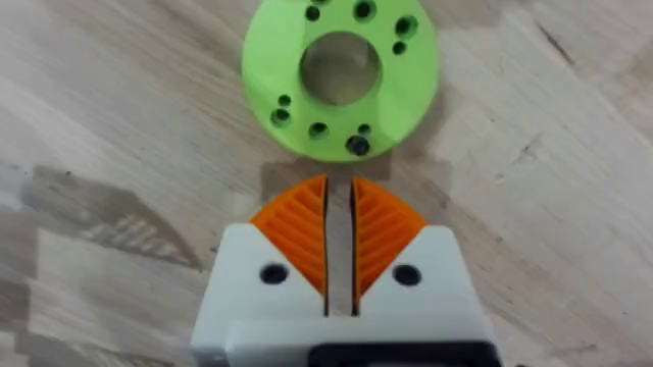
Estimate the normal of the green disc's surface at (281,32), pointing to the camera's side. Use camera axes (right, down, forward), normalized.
(-0.02, 0.45, -0.89)
